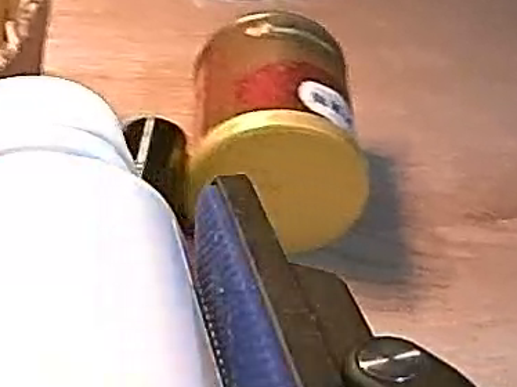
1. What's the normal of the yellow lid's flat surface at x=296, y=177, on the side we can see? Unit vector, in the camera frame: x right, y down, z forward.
(0.04, 0.67, -0.74)
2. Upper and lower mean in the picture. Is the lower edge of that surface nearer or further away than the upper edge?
Further away
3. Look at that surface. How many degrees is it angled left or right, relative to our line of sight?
6° right
